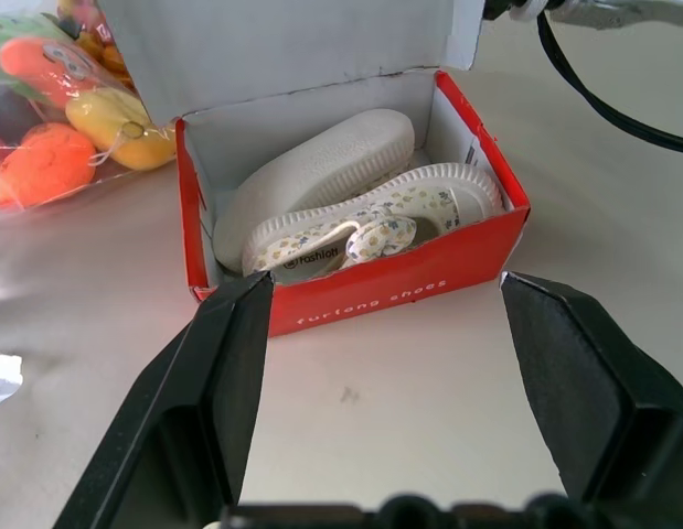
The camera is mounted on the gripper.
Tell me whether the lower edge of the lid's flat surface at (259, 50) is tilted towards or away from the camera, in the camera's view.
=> Away
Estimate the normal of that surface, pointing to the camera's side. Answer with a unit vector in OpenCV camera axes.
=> x=0.26, y=0.72, z=-0.65
